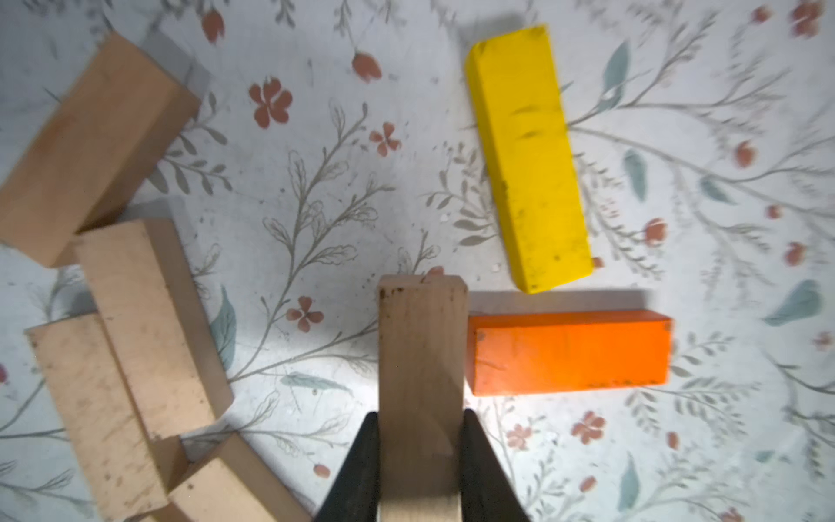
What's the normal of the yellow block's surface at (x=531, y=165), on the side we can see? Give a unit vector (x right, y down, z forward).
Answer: (0.12, 0.13, -0.98)
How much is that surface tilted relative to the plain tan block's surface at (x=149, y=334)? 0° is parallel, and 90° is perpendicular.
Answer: 0°
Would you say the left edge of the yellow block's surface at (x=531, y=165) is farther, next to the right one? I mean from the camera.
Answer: No
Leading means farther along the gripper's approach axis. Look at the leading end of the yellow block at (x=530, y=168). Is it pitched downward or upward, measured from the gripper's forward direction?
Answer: Upward
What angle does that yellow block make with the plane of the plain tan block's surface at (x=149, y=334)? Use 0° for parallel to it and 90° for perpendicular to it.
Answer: 0°
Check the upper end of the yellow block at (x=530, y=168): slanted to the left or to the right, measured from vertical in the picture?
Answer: To the left
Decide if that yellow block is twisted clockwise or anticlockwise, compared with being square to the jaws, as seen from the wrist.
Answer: Anticlockwise
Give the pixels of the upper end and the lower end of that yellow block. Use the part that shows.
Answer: (x=498, y=32) and (x=558, y=289)
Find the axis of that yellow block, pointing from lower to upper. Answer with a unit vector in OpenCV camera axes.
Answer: (-0.31, -0.94, -0.16)
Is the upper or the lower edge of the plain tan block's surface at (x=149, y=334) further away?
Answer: The lower edge
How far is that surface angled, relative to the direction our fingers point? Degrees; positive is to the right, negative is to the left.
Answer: 7
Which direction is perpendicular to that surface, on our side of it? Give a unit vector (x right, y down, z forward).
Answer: (0.11, 0.13, -0.99)
